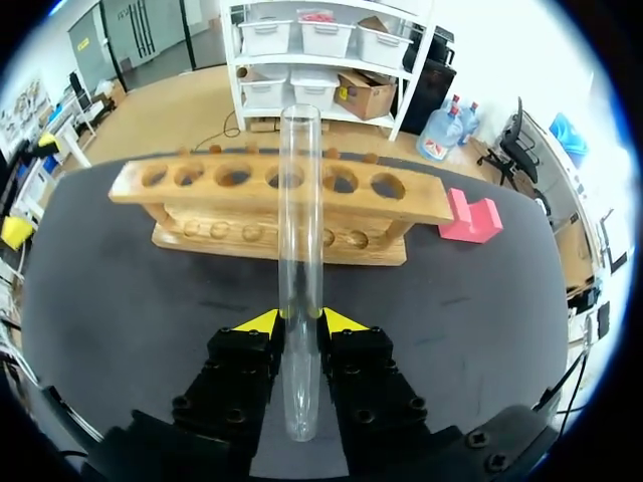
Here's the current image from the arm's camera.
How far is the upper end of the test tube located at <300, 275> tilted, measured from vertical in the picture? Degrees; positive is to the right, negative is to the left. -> 0
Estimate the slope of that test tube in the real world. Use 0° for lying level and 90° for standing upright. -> 23°
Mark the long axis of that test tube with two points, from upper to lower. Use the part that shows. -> <300, 104> and <303, 441>
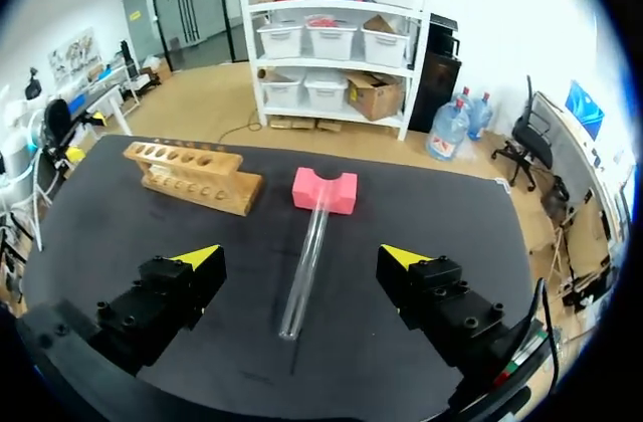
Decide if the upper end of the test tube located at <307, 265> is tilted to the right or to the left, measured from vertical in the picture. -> Right
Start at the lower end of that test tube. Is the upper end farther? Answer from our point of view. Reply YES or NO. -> YES
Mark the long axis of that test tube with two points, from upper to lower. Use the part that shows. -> <325, 189> and <286, 340>
